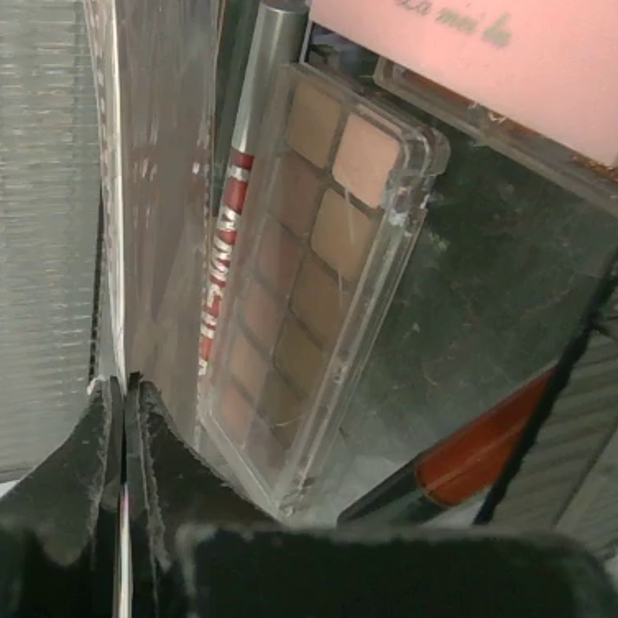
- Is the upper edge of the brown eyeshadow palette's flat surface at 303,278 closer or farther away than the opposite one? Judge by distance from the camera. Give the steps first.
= Normal (right, down, forward): [-0.81, 0.16, -0.56]
Result: closer
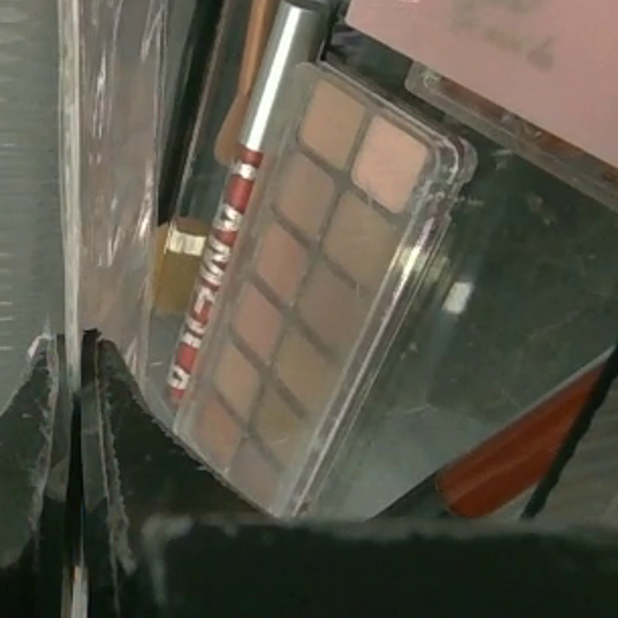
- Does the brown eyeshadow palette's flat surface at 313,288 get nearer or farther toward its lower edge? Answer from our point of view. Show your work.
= Normal (right, down, forward): [-0.75, 0.14, -0.65]
Result: farther
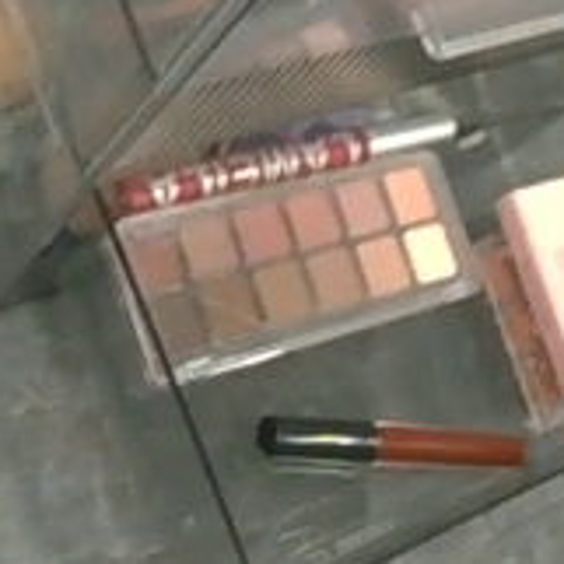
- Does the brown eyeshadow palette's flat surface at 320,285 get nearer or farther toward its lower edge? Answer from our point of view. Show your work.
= Normal (right, down, forward): [0.49, -0.29, -0.82]
Result: nearer
